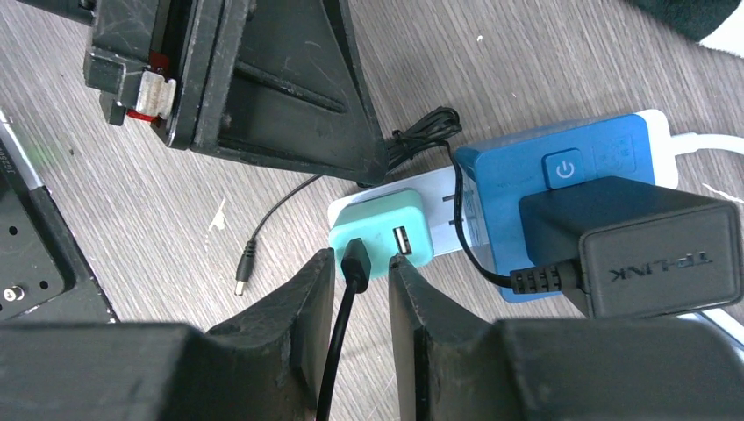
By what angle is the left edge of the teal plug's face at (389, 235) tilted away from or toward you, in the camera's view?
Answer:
3 degrees away from me.
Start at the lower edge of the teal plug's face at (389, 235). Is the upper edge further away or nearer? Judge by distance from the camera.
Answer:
Nearer.
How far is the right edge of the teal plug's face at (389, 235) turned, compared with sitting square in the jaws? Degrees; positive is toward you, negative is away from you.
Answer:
6
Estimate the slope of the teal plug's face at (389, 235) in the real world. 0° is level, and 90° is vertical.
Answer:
4 degrees.
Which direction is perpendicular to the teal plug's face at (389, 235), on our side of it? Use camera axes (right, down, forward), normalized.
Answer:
[-0.09, 0.08, -0.99]
